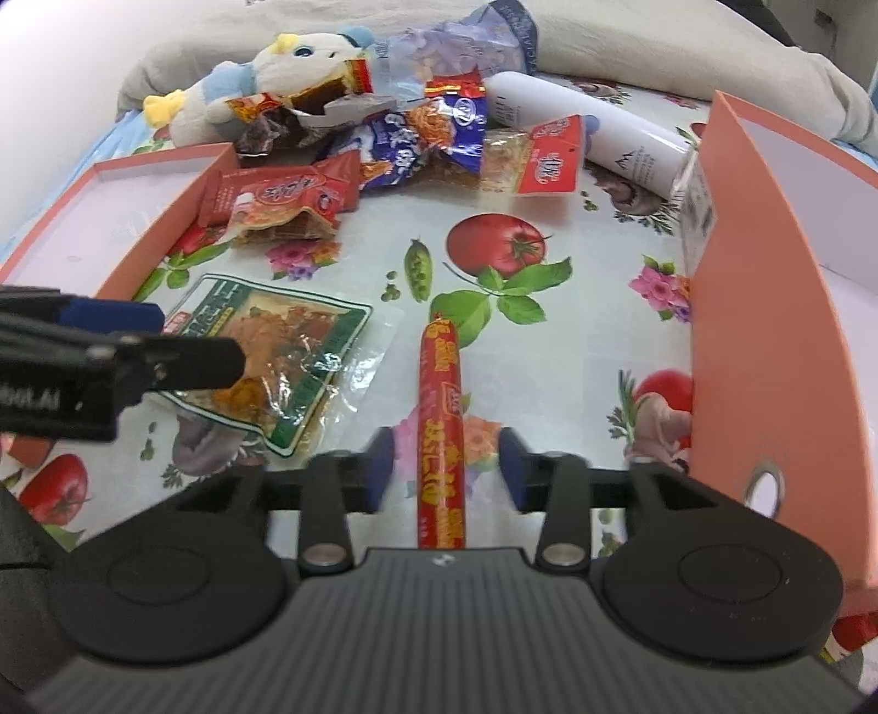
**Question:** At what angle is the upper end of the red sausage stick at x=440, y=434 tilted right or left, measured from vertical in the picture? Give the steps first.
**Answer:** Ends: upper x=437, y=318; lower x=444, y=549
Result: 2° left

